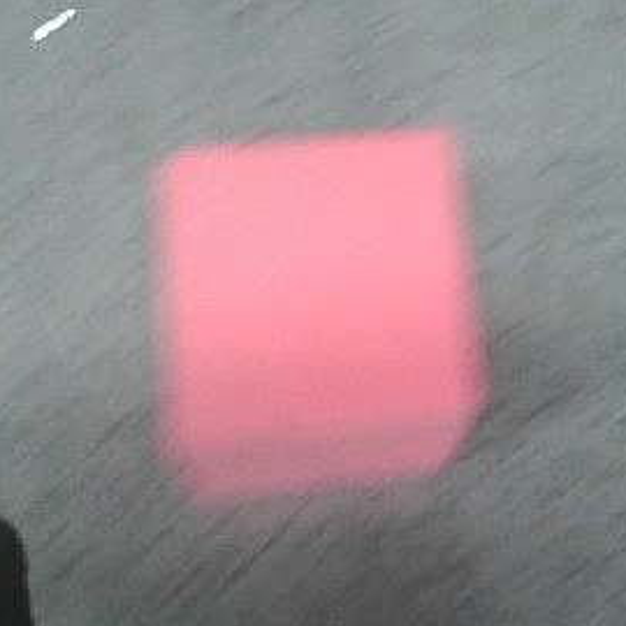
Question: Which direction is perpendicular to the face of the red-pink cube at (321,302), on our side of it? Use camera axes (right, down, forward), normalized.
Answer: [-0.03, -0.30, -0.95]

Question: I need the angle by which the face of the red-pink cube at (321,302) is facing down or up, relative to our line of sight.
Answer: 18° up

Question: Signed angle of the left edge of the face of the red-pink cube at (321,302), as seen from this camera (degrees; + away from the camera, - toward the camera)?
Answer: 1

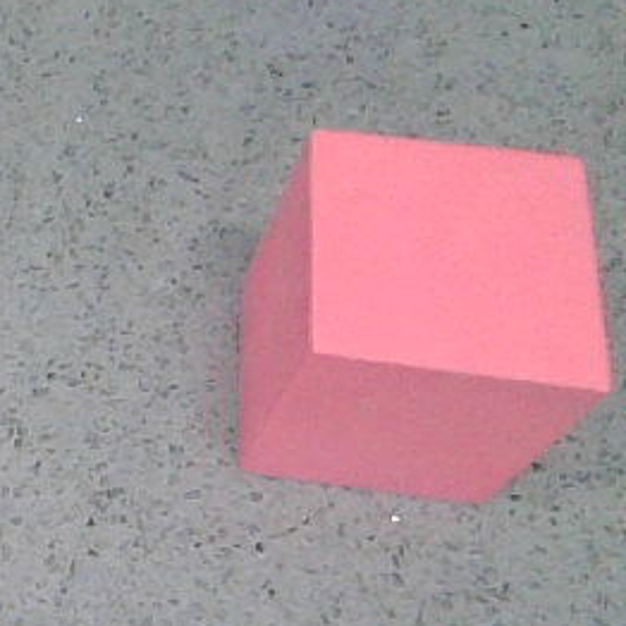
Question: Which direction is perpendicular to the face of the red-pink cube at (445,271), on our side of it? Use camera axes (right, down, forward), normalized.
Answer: [0.28, -0.52, -0.81]

